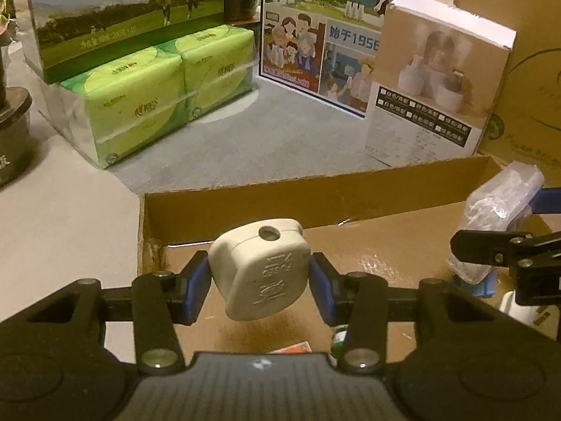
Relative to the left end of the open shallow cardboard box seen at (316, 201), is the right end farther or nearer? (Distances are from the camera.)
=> Farther
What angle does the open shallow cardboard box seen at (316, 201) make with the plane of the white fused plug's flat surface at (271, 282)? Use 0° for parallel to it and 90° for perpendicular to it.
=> 13 degrees
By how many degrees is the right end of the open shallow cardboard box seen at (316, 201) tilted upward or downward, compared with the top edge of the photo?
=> Upward by 7 degrees
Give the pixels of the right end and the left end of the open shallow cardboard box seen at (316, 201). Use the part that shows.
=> (499, 175) and (130, 220)
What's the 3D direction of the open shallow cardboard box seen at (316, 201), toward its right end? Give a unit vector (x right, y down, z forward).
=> [0.97, -0.11, 0.23]
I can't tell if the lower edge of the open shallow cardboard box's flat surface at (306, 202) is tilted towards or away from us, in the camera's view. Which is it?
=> Away from us
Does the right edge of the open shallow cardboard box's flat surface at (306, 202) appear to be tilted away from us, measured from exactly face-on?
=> Yes
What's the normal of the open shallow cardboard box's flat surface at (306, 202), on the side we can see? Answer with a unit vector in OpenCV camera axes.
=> [0.24, 0.71, -0.66]
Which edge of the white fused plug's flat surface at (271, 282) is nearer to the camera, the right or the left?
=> The left edge
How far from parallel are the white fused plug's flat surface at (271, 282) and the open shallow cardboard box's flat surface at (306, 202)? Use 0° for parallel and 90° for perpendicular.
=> 16 degrees
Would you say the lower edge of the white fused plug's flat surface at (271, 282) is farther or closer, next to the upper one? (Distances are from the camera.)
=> Farther
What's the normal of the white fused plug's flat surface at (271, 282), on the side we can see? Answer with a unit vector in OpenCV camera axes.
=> [0.46, 0.54, -0.71]
